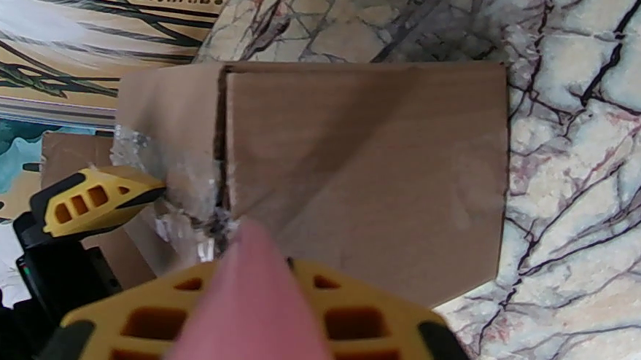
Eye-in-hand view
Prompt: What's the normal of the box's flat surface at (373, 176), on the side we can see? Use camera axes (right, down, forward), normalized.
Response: (0.55, 0.13, -0.83)

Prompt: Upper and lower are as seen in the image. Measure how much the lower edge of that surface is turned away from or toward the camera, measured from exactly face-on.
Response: 9° away

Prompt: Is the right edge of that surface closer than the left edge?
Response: no

